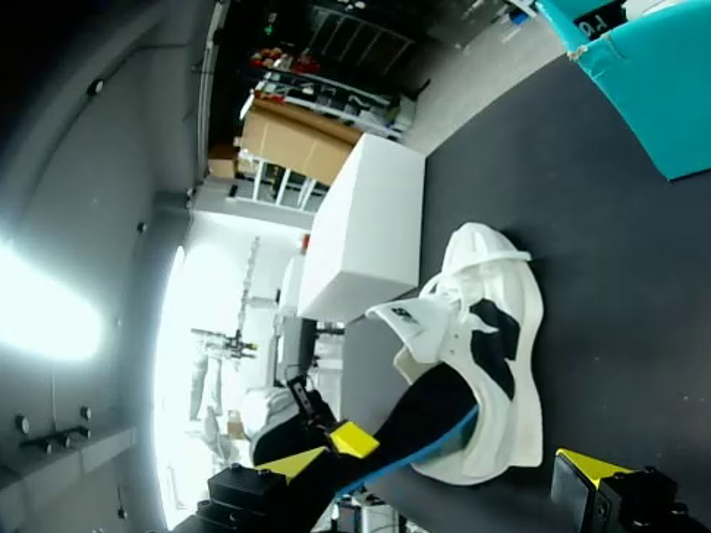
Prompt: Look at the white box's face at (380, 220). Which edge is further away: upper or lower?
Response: Upper

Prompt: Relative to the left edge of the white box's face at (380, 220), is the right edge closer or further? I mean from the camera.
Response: Further

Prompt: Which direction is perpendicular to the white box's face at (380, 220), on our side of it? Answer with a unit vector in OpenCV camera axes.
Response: x=0.37, y=-0.33, z=-0.87

